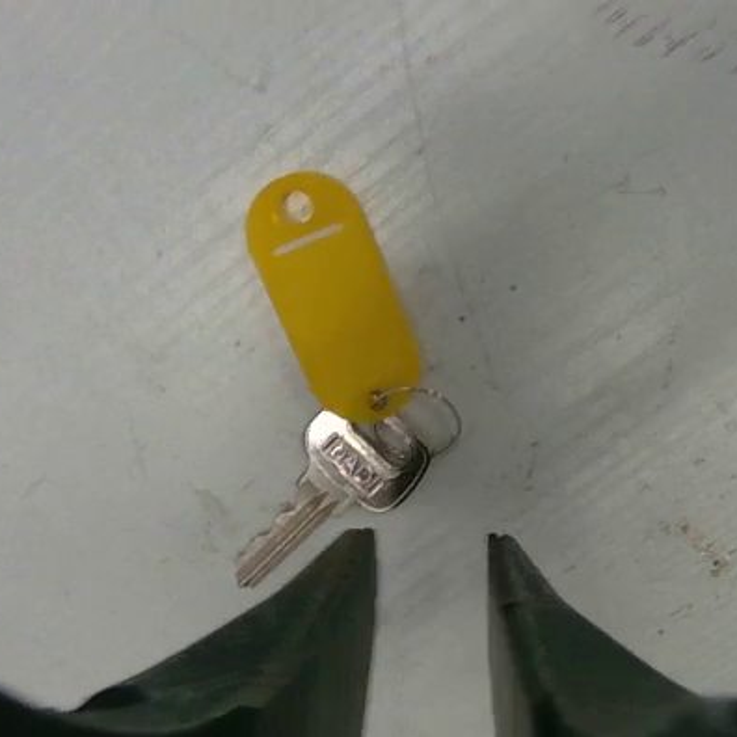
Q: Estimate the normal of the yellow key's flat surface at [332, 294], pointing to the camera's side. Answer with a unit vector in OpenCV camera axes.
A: x=-0.18, y=0.12, z=-0.98
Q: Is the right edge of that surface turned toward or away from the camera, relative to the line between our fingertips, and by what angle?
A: 4° toward
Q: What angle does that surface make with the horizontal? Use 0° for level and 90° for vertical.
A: 8°
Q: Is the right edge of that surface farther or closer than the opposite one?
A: Closer
